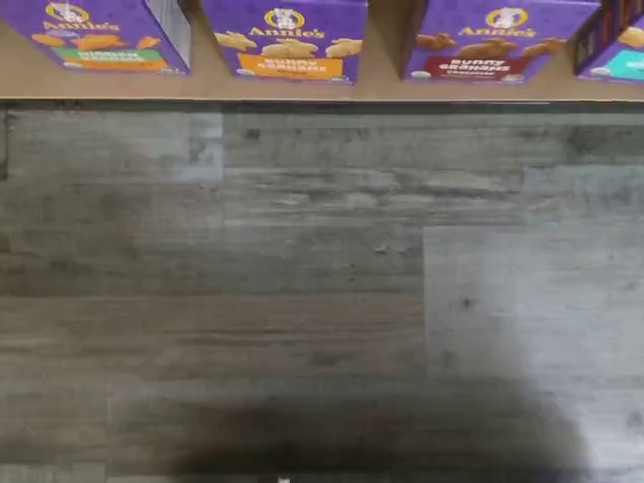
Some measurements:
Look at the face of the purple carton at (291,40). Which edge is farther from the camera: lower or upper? Lower
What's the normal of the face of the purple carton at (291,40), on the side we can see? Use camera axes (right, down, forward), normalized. [-0.04, 1.00, -0.07]
